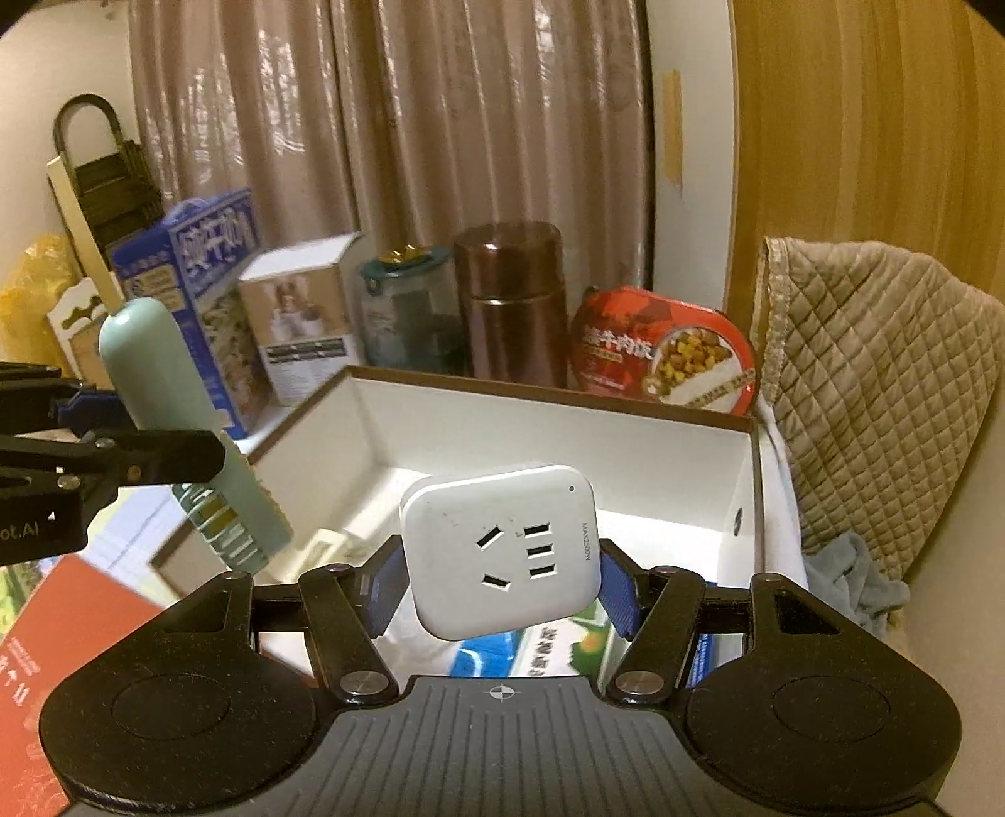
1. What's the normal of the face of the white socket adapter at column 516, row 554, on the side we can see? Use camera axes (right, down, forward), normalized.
x=0.19, y=-0.05, z=-0.98
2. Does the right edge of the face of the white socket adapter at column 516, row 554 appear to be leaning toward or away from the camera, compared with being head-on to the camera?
Away.
